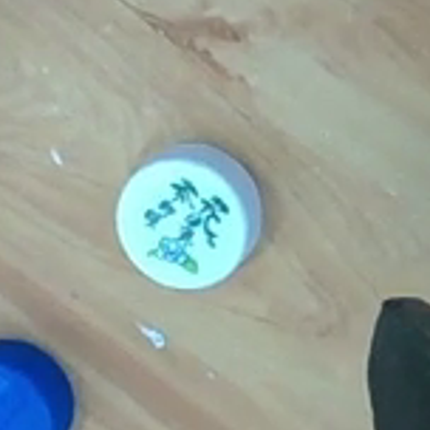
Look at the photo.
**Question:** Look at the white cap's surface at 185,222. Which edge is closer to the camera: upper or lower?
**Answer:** upper

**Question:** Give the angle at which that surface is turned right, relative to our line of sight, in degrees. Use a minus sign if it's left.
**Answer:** -17

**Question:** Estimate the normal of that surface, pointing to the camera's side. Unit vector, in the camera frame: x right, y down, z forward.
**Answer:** [-0.25, 0.30, -0.92]

